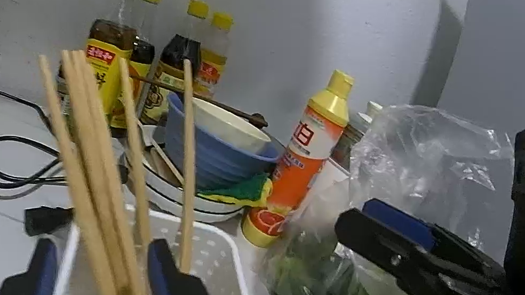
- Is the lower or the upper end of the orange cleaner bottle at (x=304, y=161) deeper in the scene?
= the lower end
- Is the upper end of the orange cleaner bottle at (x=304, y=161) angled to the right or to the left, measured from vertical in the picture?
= to the right
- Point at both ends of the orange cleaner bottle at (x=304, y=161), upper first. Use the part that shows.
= (x=344, y=72) and (x=254, y=245)
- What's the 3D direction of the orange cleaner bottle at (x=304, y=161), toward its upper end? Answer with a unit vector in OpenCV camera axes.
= x=0.44, y=-0.86, z=-0.24
